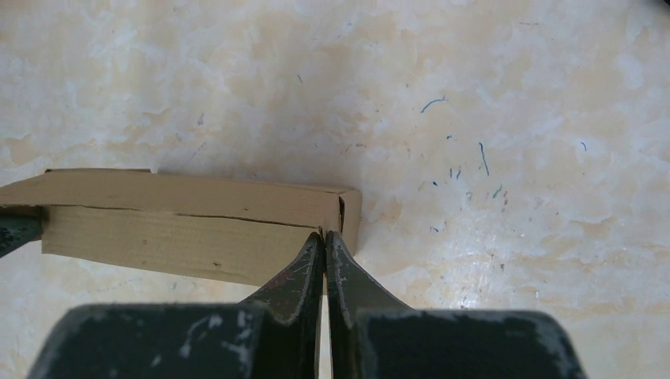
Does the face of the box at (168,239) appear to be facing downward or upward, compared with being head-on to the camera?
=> down
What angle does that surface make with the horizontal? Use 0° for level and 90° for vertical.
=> 5°
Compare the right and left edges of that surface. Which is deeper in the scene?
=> left
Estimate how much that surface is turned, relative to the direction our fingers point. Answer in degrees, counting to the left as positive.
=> 12
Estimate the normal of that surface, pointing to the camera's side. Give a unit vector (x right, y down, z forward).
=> [-0.14, 0.08, -0.99]
